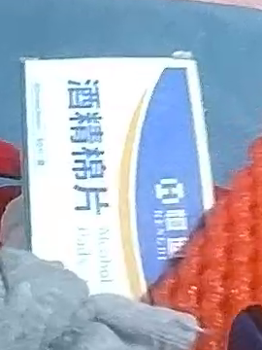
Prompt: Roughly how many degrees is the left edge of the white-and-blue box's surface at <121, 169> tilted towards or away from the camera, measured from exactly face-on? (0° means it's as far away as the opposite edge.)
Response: 10 deg towards.

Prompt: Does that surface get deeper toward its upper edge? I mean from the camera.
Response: Yes.

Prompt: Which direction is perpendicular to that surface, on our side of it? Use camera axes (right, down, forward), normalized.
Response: (0.18, -0.28, -0.94)

